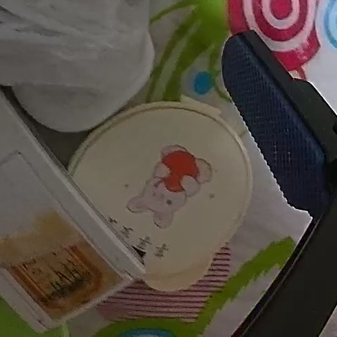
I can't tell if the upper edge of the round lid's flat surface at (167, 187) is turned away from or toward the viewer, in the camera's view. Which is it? toward
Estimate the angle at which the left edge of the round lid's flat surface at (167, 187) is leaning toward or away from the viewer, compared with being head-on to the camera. toward by 16 deg
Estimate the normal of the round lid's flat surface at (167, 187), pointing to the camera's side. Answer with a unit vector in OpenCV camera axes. (0.27, 0.17, -0.95)
